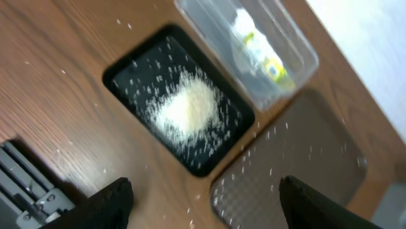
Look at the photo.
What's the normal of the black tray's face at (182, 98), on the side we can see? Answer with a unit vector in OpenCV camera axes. (0.30, -0.11, -0.95)
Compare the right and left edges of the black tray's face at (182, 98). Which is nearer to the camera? left
